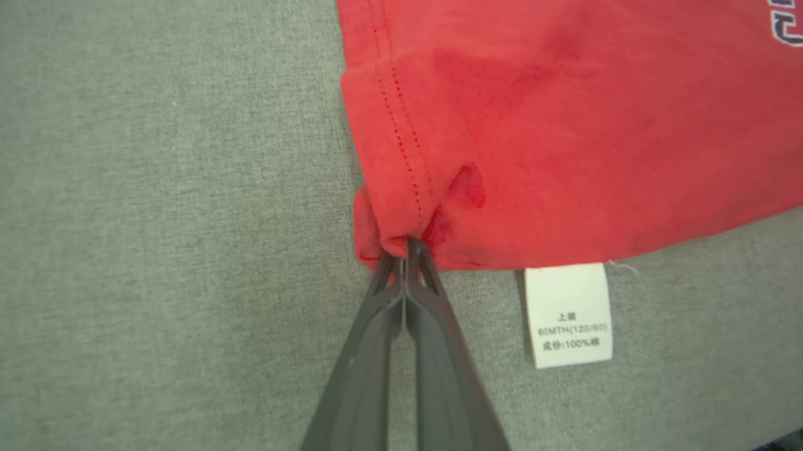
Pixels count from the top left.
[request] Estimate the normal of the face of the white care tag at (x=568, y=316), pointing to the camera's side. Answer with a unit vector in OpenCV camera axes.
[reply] (0.04, -0.12, -0.99)
